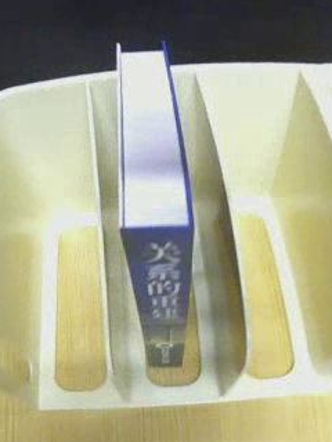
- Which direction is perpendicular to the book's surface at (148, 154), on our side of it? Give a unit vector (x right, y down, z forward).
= [-0.06, -0.60, -0.80]
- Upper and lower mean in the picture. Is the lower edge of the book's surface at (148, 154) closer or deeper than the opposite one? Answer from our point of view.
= Closer
